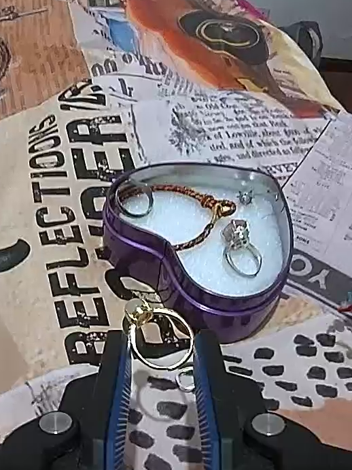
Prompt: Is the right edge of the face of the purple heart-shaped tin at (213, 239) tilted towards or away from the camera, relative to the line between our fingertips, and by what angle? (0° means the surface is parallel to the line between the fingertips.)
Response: Away from the camera by 1 degree.

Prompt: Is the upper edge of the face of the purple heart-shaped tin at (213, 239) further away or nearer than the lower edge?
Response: Further away.

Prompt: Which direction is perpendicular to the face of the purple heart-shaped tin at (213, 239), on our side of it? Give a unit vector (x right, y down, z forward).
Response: [0.05, -0.71, -0.71]

